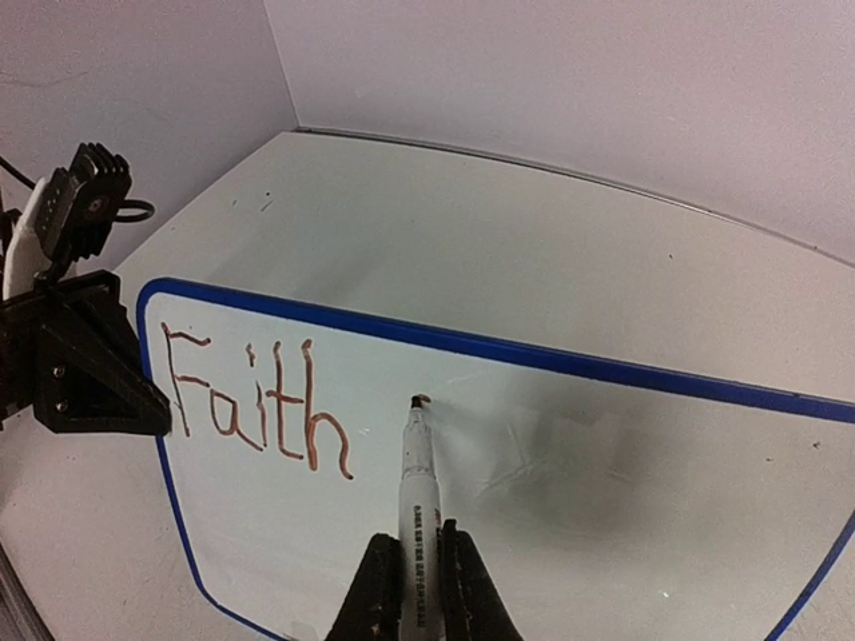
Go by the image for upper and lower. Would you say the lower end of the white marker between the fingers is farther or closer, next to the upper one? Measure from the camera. closer
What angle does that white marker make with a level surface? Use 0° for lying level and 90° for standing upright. 29°
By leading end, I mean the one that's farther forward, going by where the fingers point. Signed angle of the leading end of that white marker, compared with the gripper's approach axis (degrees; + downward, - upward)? 7
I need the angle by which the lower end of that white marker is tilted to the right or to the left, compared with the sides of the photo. right by 2°
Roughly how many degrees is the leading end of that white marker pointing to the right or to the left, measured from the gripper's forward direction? left by 1°
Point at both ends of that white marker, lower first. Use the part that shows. [423, 640] and [416, 396]
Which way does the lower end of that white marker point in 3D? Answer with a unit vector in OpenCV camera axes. (0.03, 0.32, -0.95)
